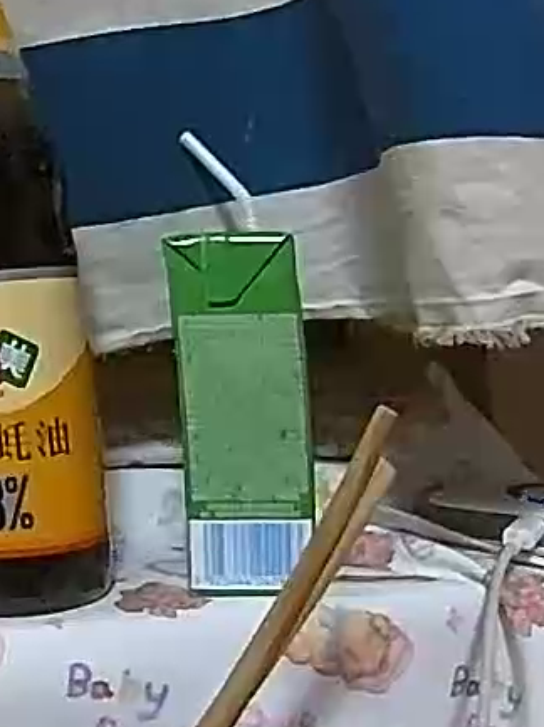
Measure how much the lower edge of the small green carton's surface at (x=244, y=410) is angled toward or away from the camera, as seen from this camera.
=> 4° away.
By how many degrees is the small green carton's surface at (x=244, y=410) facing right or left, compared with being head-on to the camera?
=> 3° right.
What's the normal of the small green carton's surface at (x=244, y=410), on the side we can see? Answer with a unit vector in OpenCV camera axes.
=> (0.08, 0.03, -1.00)
